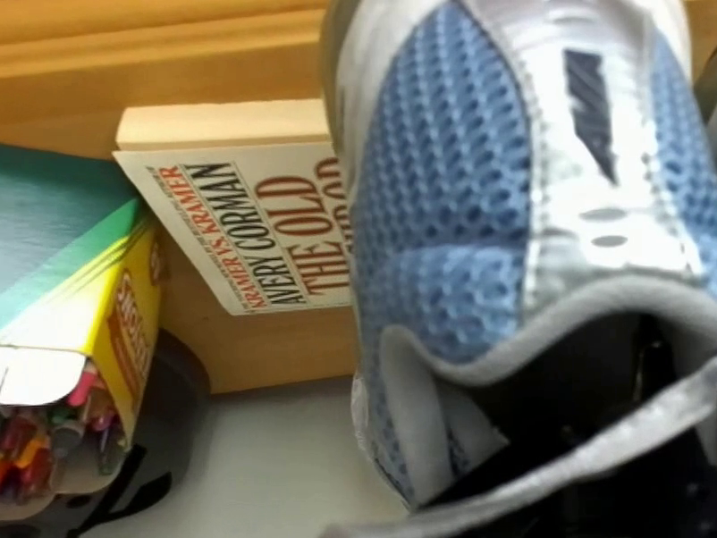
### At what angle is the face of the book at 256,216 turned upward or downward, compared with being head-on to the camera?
Down by 46°

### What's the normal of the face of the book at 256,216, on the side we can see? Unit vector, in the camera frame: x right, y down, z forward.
x=-0.03, y=0.77, z=-0.64

